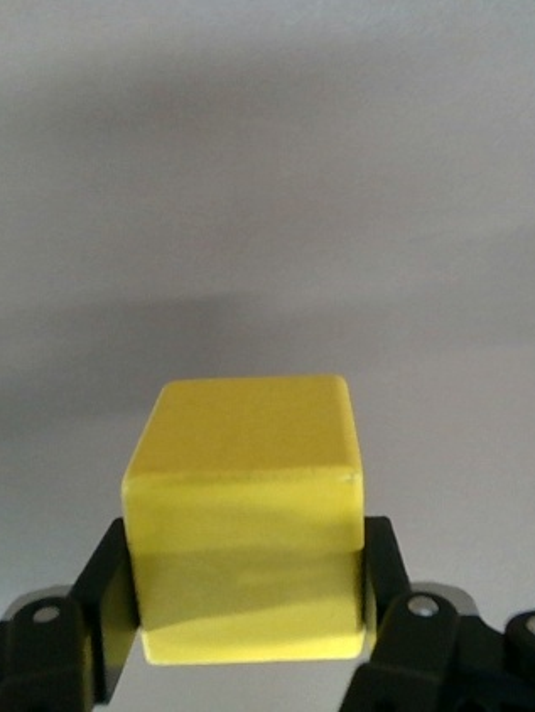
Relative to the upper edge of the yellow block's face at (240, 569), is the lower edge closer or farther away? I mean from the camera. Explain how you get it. Normal (right, down, forward): (-0.06, 0.33, -0.94)
Result: farther away
